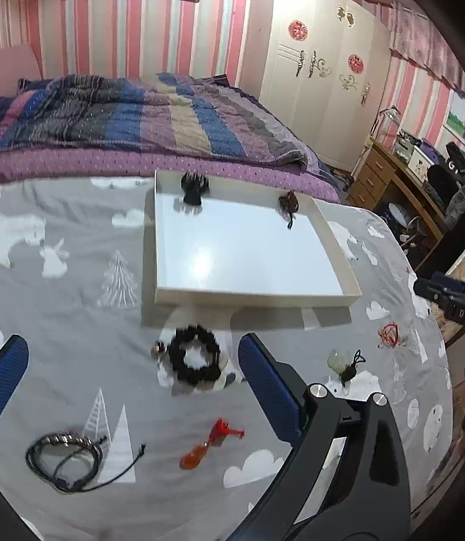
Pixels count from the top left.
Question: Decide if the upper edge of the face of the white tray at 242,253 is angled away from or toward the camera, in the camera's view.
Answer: Away.

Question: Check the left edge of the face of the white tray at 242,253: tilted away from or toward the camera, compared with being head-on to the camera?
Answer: Toward.

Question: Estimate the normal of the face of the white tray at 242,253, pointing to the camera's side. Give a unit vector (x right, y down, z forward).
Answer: [0.34, -0.59, -0.73]

